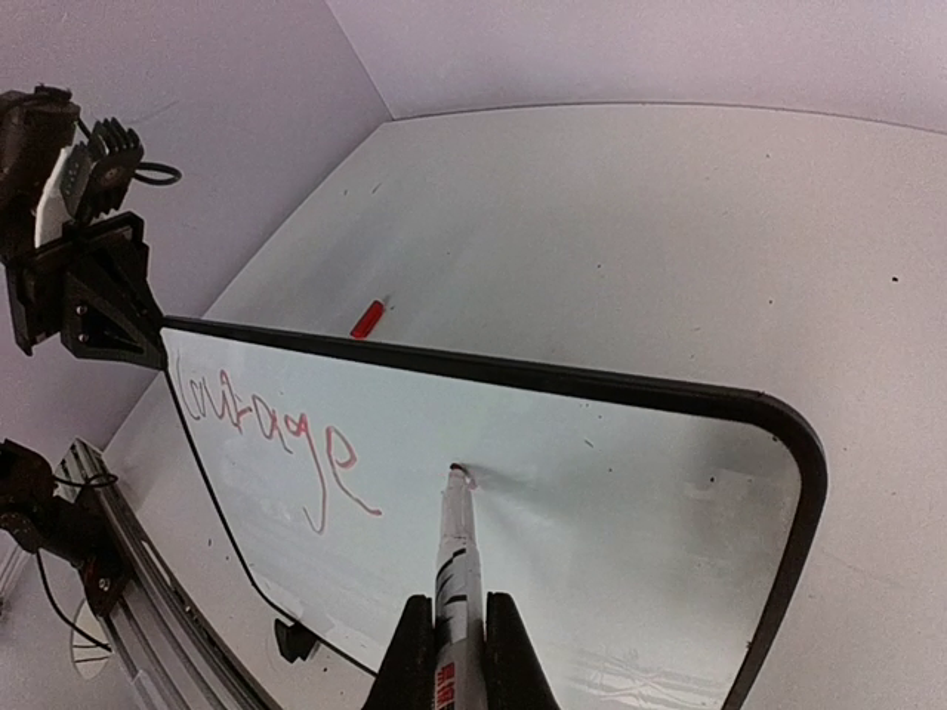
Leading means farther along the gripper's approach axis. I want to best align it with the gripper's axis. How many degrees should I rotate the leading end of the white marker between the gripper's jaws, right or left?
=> turn it 1° right
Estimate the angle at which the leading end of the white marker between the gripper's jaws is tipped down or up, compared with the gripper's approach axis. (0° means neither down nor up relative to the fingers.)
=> 12° down
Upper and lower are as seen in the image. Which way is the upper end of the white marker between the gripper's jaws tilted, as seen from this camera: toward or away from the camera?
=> away from the camera
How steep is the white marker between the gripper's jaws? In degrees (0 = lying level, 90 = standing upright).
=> 32°
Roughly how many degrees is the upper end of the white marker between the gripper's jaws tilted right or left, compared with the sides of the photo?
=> 1° left
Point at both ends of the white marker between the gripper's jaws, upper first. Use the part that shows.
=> (456, 465) and (461, 709)
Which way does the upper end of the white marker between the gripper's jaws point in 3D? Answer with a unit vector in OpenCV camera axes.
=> [-0.04, -0.25, 0.97]
